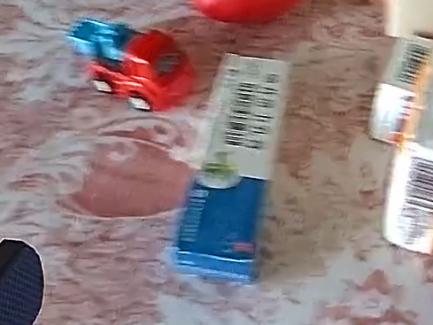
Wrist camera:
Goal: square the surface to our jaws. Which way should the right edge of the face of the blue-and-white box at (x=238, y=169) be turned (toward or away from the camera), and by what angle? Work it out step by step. Normal (right, down, forward): (-0.09, -0.55, -0.83)
Line between the fingertips: (1.00, 0.01, -0.07)
Result: turn it 2° away from the camera
